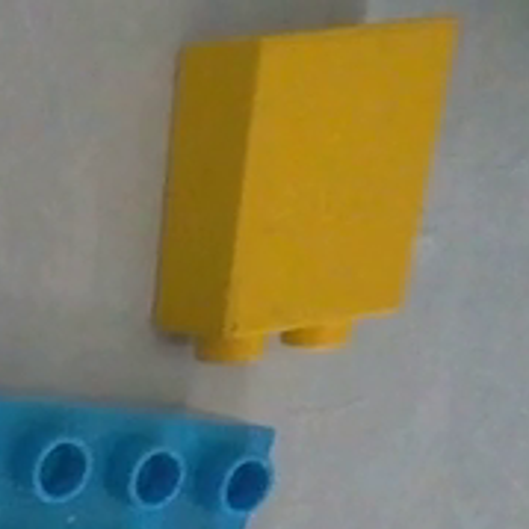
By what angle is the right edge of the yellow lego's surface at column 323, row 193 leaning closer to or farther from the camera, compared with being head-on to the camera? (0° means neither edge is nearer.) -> Farther by 44 degrees
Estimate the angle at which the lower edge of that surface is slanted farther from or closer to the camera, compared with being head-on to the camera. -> Farther by 7 degrees
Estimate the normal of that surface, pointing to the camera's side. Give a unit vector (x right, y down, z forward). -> x=0.66, y=0.13, z=-0.74
